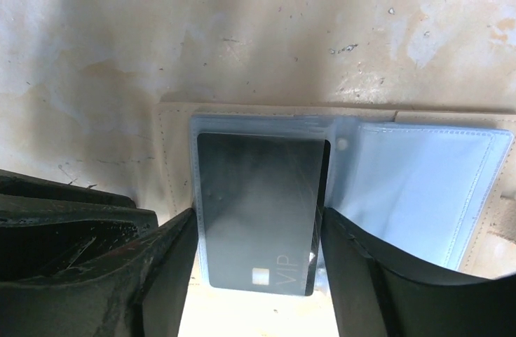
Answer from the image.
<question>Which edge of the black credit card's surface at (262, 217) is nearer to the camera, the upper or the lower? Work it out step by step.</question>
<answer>Normal (right, down, forward): [-0.08, 0.42, -0.90]
Result: the upper edge</answer>
